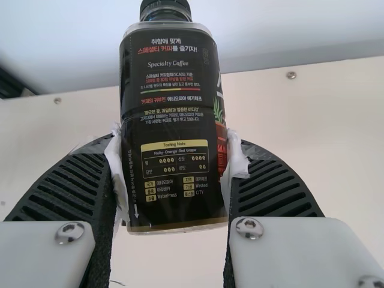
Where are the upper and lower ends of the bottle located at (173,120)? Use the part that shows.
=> (169,0) and (176,231)
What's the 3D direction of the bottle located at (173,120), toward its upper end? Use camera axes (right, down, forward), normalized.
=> [-0.04, -0.98, 0.17]
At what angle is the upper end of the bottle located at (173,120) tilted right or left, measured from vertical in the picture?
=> 2° left
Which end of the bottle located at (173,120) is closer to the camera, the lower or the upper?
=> The lower end
